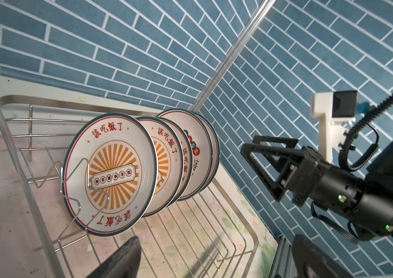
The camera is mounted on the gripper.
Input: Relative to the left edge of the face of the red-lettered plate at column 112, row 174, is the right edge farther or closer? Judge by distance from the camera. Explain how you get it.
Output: Normal (right, down, forward): x=-0.34, y=-0.19, z=-0.92
Result: closer
